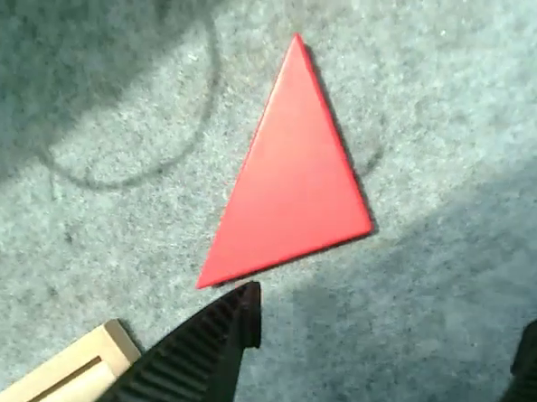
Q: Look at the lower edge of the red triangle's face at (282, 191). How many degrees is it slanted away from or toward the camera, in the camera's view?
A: 5° away from the camera.
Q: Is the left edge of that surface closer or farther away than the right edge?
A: Farther away.
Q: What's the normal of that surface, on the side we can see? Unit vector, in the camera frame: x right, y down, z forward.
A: [-0.24, 0.11, -0.96]
